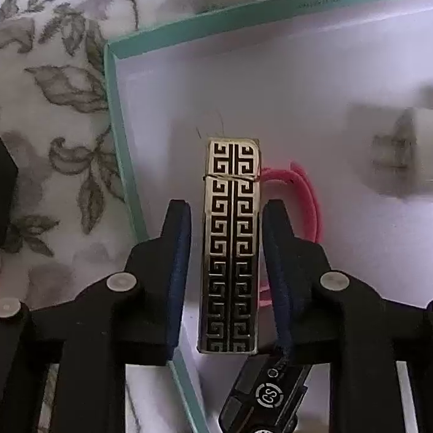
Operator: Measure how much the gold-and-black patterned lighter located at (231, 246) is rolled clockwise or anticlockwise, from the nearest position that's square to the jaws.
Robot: 0 degrees.
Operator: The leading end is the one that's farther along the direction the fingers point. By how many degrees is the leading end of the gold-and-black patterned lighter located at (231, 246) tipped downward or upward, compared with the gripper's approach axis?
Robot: Up by 49 degrees.
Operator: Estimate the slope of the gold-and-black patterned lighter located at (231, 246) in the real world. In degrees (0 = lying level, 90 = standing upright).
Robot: 2 degrees.
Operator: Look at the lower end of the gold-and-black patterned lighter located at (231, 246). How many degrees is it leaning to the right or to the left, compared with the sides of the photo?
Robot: 0 degrees.
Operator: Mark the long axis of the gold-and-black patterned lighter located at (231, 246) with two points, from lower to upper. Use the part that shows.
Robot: (230, 353) and (230, 138)
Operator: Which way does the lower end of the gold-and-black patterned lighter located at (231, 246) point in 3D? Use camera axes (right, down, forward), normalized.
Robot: (-0.01, 0.98, -0.18)
